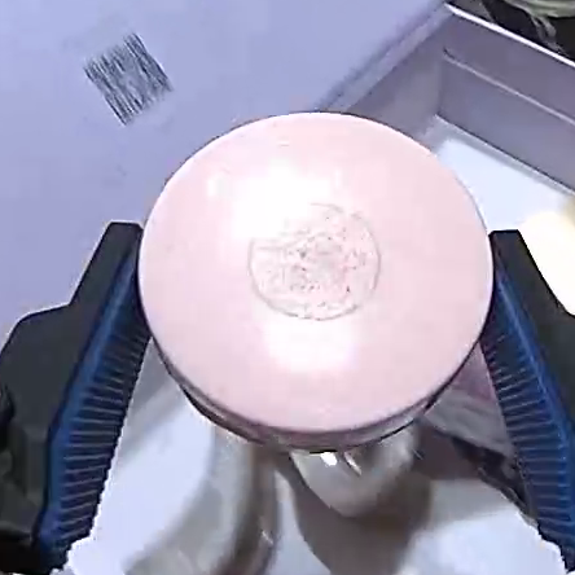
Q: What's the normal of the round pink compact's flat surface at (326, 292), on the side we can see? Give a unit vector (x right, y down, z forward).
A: [-0.03, -0.34, -0.94]
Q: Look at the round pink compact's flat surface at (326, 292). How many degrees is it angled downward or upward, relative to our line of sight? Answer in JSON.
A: {"direction": "up", "degrees": 20}
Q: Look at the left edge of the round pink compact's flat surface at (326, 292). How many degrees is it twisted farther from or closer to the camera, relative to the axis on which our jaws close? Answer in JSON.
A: {"direction": "farther", "degrees": 1}
